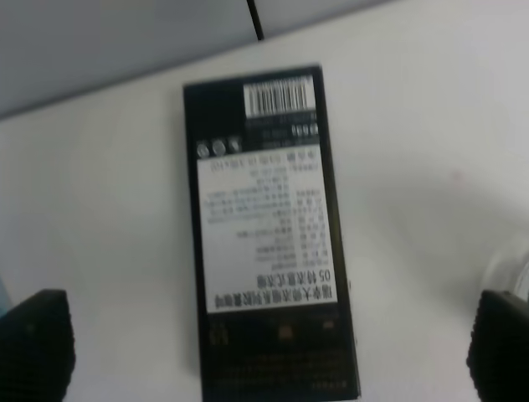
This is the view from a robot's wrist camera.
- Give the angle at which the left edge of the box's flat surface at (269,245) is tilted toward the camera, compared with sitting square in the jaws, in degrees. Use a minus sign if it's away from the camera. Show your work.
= Normal (right, down, forward): (-0.14, -0.16, -0.98)
Line between the fingertips: (1.00, 0.01, 0.04)
Result: -10
